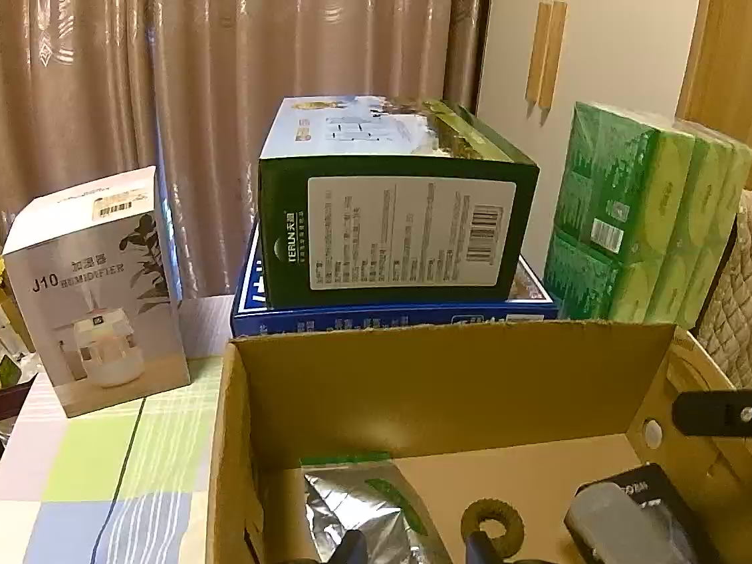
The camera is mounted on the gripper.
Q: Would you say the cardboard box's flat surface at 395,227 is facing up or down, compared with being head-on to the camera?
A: down
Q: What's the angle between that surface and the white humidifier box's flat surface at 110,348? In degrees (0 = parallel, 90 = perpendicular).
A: 15°
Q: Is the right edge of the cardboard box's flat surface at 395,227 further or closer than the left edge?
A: further
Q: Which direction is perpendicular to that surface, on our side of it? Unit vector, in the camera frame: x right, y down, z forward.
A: x=0.11, y=0.50, z=-0.86
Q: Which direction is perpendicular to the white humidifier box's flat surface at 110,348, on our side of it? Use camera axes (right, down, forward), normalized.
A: x=0.37, y=0.49, z=-0.79
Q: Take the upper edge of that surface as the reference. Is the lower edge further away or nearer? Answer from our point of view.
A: further away
